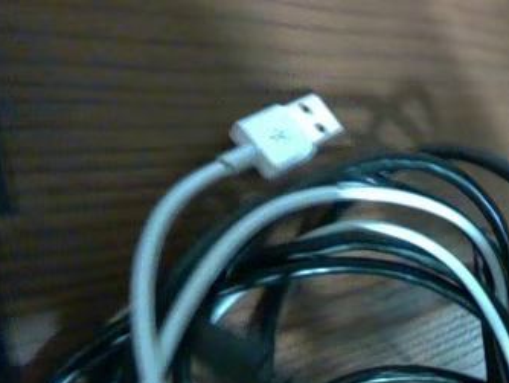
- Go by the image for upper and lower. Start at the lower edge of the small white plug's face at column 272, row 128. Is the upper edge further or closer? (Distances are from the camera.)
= Further
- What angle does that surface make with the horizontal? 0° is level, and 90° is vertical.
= 17 degrees
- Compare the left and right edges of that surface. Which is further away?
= Right
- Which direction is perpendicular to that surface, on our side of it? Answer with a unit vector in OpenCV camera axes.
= [0.47, -0.25, -0.84]
